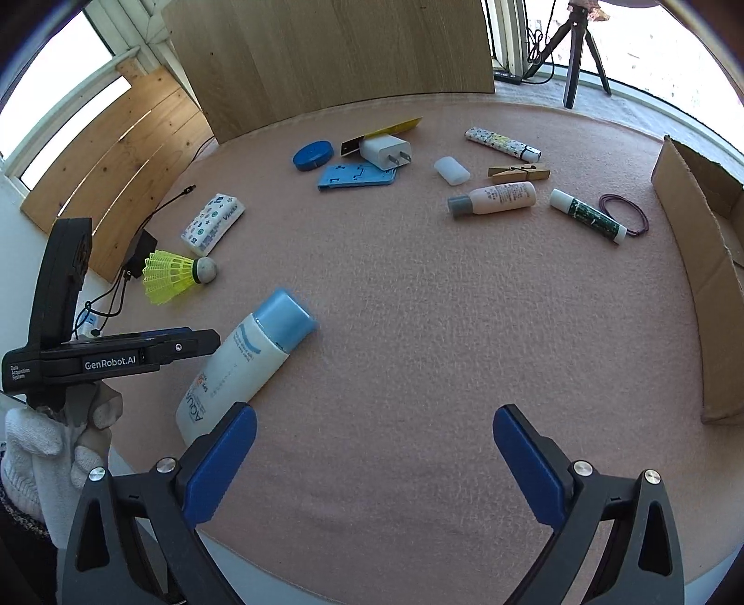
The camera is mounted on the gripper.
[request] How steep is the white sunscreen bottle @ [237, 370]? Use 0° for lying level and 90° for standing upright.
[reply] 1 deg
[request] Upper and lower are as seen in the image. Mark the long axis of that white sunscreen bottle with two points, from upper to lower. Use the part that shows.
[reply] [300, 305] and [178, 436]
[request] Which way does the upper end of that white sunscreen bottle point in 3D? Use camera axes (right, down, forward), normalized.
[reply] [0.71, -0.68, 0.17]
